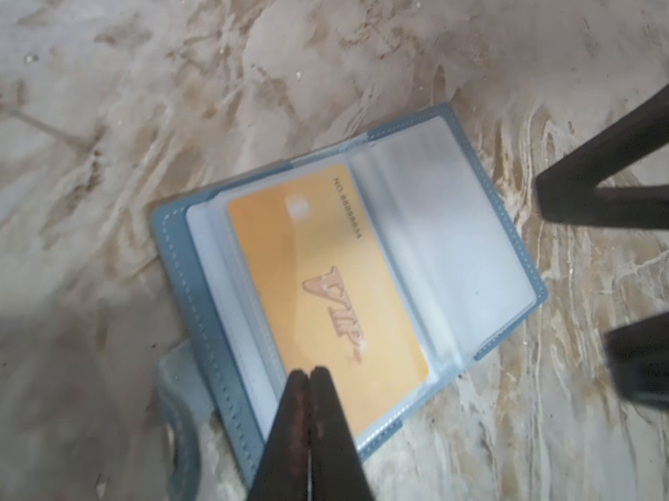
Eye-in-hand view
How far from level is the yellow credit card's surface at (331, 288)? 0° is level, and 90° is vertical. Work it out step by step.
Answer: Normal (right, down, forward): [0.49, -0.15, -0.86]
Up: [0.49, -0.17, -0.86]
Result: 1°
